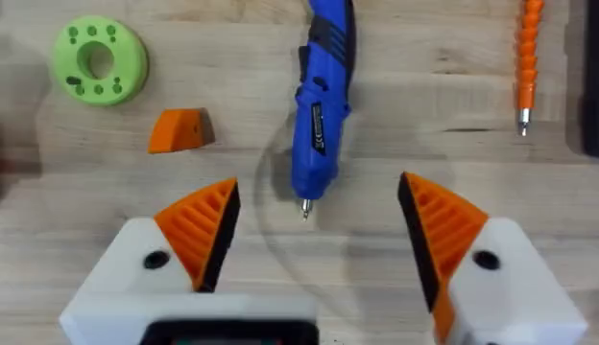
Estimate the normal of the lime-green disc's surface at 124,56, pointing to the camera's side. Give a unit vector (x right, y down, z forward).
[-0.04, 0.13, -0.99]

